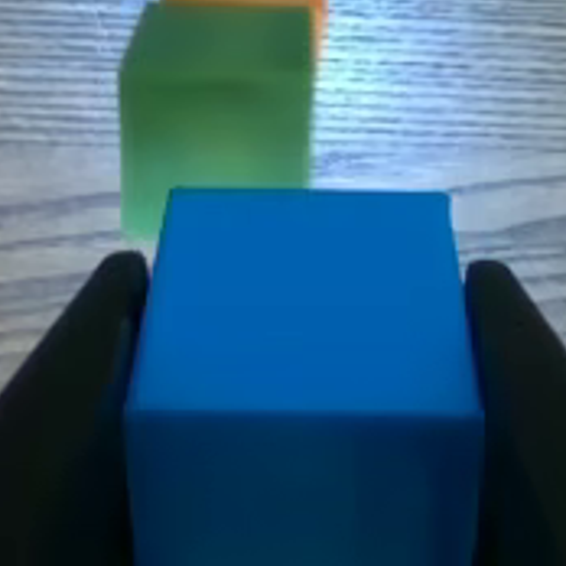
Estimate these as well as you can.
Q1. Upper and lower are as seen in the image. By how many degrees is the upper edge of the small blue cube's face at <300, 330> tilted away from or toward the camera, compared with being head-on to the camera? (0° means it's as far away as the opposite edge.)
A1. 46 deg away.

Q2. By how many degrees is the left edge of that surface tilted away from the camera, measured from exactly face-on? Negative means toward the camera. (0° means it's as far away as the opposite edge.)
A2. -1

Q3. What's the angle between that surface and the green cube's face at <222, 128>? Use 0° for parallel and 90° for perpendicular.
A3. 75 deg.

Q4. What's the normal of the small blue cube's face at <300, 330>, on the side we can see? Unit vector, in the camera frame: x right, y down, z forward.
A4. [0.00, -0.74, -0.67]

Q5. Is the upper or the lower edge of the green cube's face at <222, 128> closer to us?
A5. Upper.

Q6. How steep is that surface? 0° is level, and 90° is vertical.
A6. 6 deg.

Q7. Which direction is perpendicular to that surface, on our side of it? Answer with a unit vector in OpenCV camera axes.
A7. [0.03, 0.45, -0.89]

